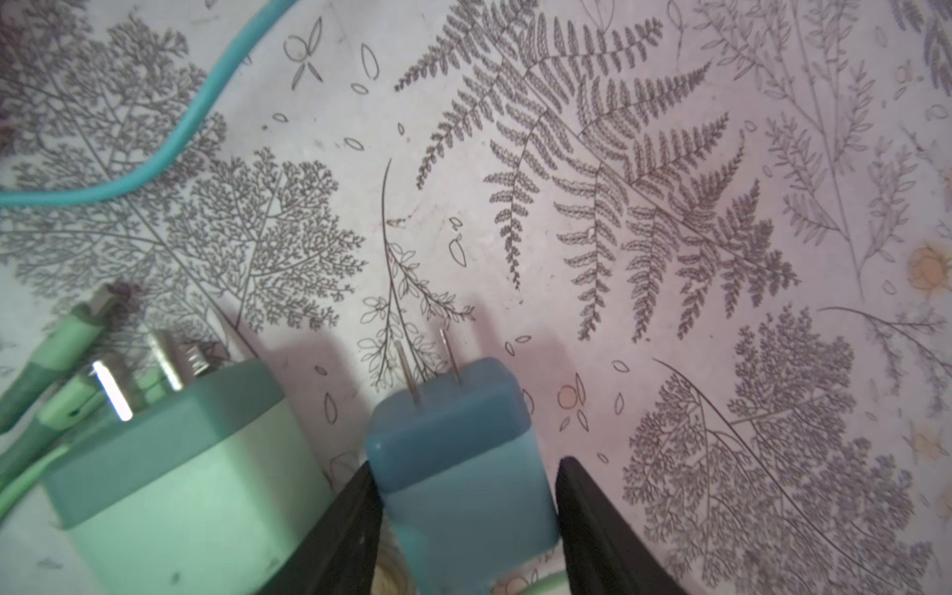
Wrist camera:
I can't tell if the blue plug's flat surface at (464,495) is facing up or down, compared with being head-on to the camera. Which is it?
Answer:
Down.
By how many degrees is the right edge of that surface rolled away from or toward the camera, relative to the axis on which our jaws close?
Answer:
5 degrees away.
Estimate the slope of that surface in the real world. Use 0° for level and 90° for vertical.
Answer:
4 degrees.
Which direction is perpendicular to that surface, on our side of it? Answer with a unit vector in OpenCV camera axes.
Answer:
(0.12, 0.08, -0.99)
